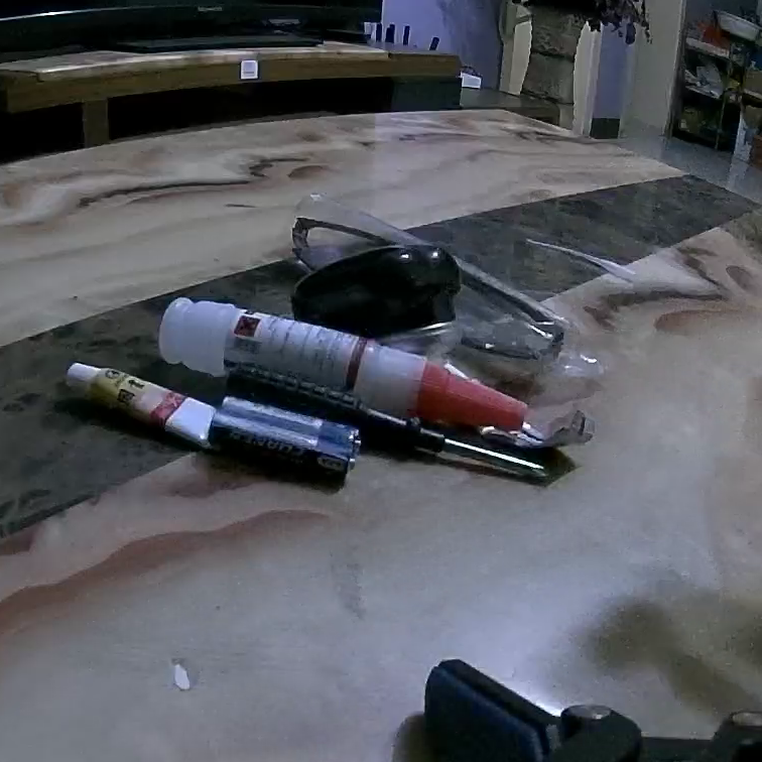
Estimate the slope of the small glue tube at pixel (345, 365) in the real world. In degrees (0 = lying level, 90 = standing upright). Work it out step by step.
Ends: left (163, 317); right (524, 419)
Axis, right to left (right, down, forward): (-0.96, -0.27, 0.03)
Up: (0.15, -0.85, -0.50)
Result: 4°
